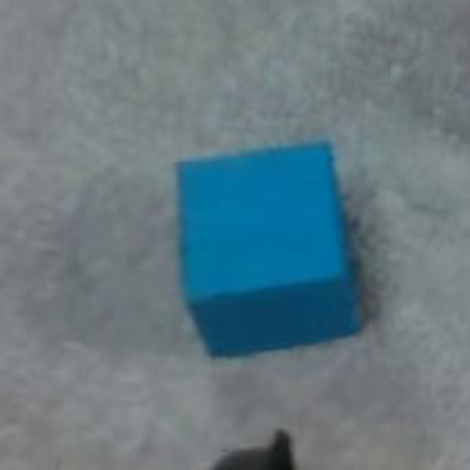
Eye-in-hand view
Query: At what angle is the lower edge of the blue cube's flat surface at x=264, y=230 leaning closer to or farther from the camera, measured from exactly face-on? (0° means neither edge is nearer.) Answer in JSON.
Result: {"direction": "closer", "degrees": 25}
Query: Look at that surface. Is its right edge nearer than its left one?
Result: yes
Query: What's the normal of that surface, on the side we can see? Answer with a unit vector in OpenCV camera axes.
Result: [-0.15, -0.41, -0.90]
